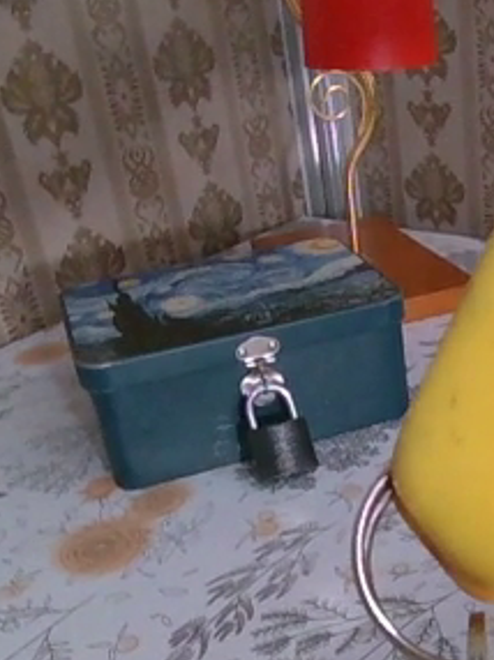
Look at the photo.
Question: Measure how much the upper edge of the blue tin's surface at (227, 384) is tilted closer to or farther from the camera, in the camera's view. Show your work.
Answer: Normal (right, down, forward): (0.24, 0.37, -0.90)
Result: 25 degrees closer

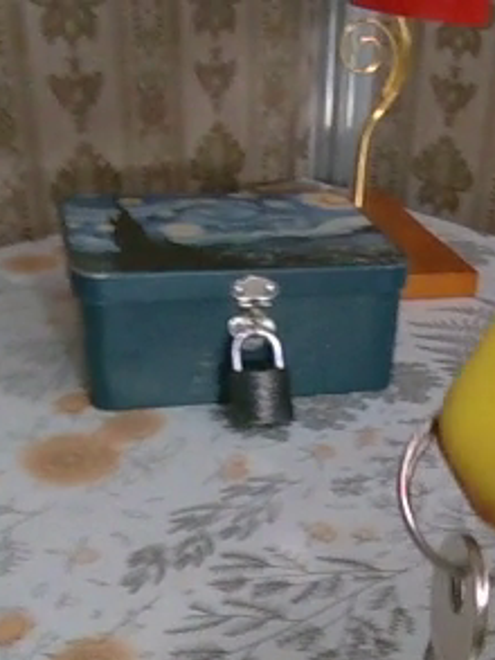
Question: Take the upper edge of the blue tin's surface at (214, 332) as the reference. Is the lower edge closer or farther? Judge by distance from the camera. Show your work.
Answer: Normal (right, down, forward): (0.21, 0.43, -0.88)
Result: farther

